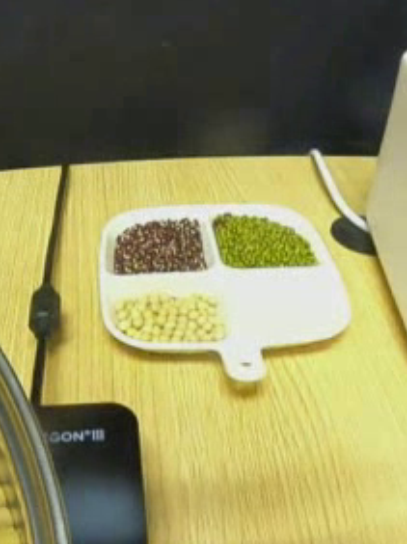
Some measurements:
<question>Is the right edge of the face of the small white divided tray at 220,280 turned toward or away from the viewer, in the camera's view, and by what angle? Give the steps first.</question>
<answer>Normal (right, down, forward): [0.00, -0.79, -0.61]
Result: away from the viewer by 2 degrees</answer>
